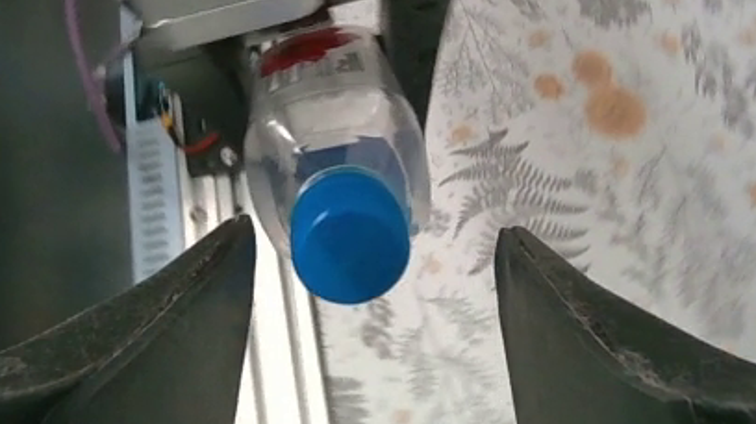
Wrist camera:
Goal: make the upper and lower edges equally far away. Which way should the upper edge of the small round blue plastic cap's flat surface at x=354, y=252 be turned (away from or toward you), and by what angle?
Turn it away from me by 24 degrees.
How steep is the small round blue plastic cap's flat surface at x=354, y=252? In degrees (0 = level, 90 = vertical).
40 degrees.
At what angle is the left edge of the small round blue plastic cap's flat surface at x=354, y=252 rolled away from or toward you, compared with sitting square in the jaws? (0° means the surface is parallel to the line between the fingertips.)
Toward me by 7 degrees.
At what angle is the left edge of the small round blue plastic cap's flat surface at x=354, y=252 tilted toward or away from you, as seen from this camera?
Toward me by 5 degrees.
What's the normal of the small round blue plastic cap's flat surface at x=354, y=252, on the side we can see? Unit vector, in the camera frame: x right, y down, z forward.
(0.11, 0.35, -0.93)
